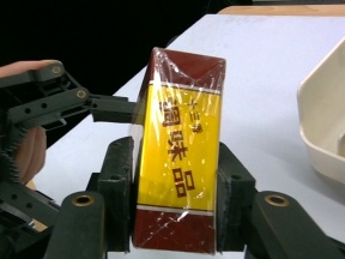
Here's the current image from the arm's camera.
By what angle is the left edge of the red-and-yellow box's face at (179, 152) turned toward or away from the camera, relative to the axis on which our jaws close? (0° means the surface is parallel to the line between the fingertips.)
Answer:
3° toward the camera
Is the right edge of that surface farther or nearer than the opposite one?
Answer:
farther
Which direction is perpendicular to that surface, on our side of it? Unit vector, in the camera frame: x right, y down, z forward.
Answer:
(0.17, -0.15, -0.97)
